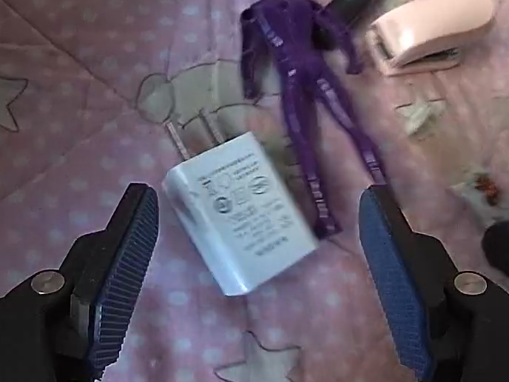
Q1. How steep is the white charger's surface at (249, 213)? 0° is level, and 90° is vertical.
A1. 2°.

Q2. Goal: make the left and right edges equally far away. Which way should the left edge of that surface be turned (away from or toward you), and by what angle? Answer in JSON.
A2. {"turn": "away", "degrees": 17}

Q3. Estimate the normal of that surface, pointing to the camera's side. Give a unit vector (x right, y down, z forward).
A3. x=0.30, y=-0.22, z=-0.93

